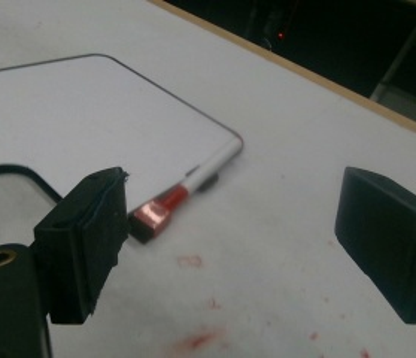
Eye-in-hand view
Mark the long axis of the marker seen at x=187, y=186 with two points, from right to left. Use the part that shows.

x=241, y=139 and x=131, y=234

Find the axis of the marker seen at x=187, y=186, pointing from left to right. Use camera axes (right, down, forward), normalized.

(0.49, -0.45, 0.75)

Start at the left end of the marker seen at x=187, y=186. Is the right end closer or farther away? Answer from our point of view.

Farther away

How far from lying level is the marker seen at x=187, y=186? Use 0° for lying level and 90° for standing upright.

2°

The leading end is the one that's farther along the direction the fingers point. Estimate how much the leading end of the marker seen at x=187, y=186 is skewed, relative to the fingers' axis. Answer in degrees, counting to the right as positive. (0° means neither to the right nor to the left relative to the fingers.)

30

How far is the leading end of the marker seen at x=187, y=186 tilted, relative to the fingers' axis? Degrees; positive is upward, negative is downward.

13

